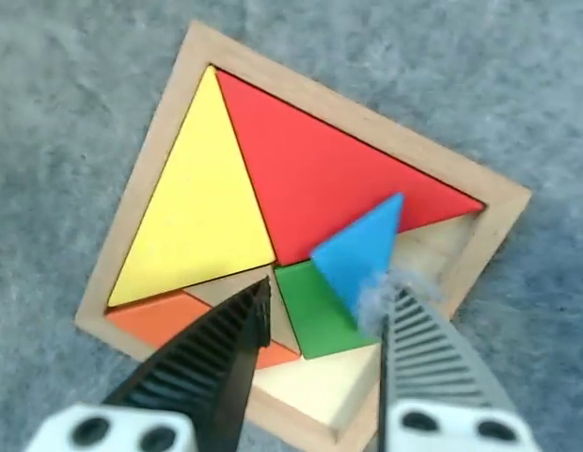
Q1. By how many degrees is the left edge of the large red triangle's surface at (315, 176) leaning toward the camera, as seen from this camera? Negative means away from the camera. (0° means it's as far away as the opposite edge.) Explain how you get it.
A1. Normal (right, down, forward): x=-0.14, y=0.20, z=-0.97
Result: -5

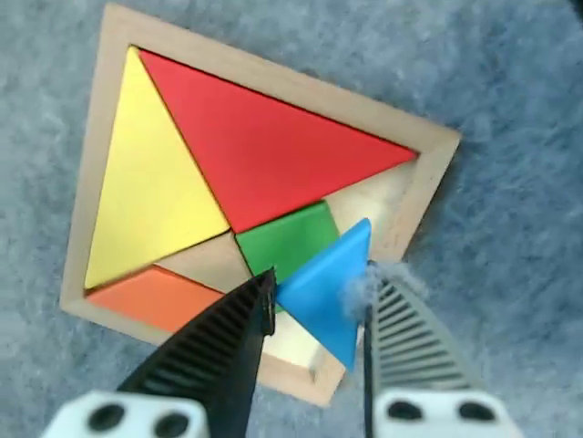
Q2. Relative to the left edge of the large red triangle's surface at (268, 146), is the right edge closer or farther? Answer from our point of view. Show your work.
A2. Normal (right, down, forward): x=-0.11, y=0.33, z=-0.94
Result: Closer.

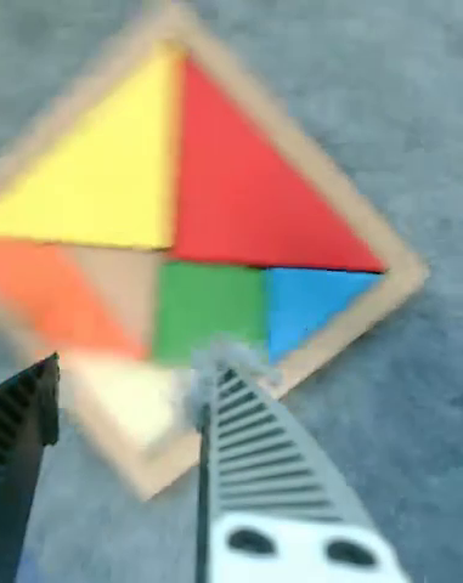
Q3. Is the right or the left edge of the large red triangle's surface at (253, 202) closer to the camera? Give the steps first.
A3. Normal (right, down, forward): x=0.18, y=0.05, z=-0.98
Result: Left.

